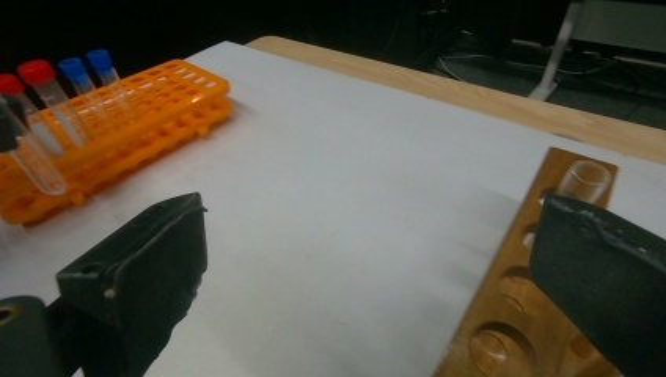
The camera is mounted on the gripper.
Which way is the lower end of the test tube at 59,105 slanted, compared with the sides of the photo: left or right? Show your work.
Ends: lower 85,144; upper 29,61
Result: right

